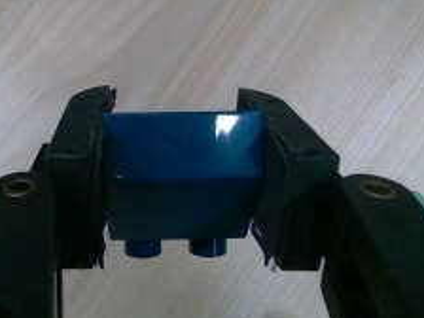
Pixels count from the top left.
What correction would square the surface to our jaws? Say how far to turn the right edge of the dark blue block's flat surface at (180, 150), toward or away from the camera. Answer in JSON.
{"turn": "none", "degrees": 0}

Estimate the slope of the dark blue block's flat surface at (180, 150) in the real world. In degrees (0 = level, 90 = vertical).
5 degrees

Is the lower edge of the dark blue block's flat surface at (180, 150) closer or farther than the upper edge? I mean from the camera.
Closer

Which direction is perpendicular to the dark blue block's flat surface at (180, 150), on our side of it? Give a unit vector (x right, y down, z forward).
x=0.16, y=-0.19, z=-0.97

